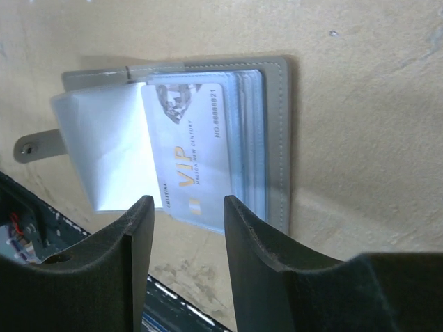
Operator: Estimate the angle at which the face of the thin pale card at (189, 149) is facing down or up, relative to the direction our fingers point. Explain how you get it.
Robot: Normal (right, down, forward): x=-0.44, y=0.41, z=-0.80
Fingers: x=-0.06, y=-0.77, z=0.63
Result: up by 22°
